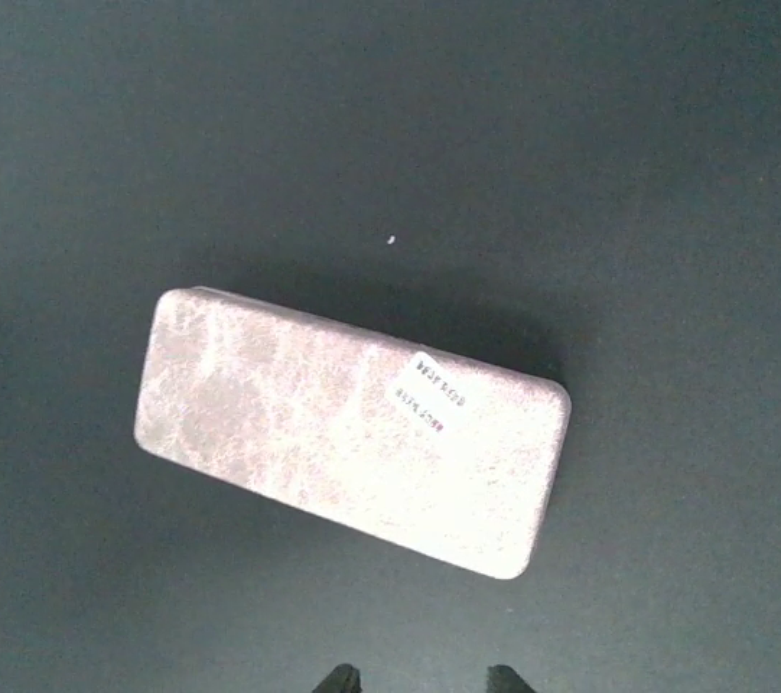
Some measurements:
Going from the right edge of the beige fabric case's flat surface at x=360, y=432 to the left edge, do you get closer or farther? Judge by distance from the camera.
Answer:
Farther.
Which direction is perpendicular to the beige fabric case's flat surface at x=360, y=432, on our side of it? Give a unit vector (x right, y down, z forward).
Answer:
[-0.35, 0.02, -0.94]
